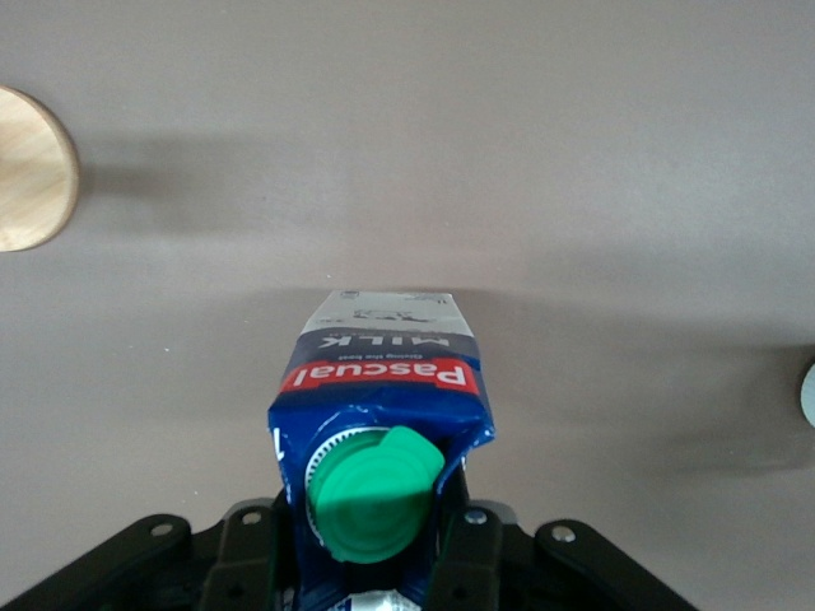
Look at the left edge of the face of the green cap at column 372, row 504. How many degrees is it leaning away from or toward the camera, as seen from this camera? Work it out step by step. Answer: Normal (right, down, forward): (0.10, 0.05, -0.99)
Result: toward by 2°
